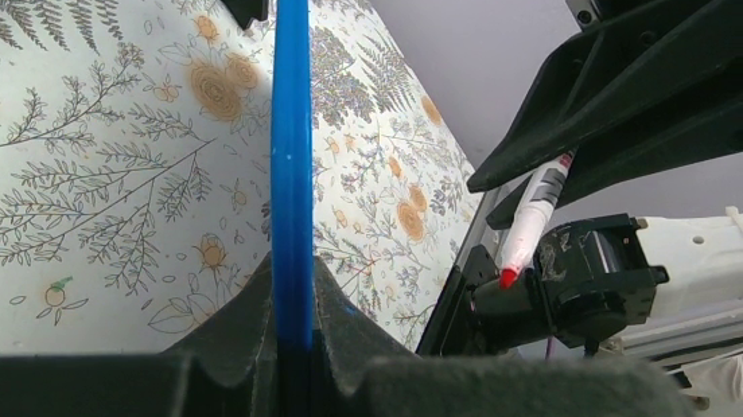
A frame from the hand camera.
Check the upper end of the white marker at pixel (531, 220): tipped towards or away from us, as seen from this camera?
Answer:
away from us
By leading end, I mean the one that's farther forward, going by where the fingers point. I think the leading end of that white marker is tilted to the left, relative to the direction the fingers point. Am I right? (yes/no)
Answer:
no
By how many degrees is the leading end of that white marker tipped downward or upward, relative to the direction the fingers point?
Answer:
downward by 13°
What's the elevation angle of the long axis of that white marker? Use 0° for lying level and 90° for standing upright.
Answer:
11°
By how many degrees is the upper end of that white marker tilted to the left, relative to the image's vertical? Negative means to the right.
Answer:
-22
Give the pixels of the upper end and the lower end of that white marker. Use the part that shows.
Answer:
(559, 149) and (503, 289)
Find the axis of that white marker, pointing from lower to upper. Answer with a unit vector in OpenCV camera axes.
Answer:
[0.42, -0.53, 0.74]
